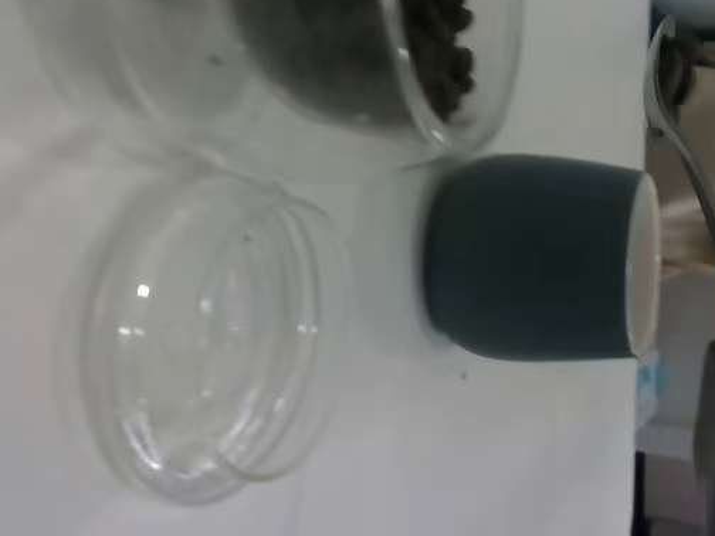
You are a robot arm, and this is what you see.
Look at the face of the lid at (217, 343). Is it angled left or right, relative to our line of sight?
right
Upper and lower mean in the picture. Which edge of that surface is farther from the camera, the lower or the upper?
lower
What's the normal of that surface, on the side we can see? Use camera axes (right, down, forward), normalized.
x=0.88, y=0.07, z=-0.47
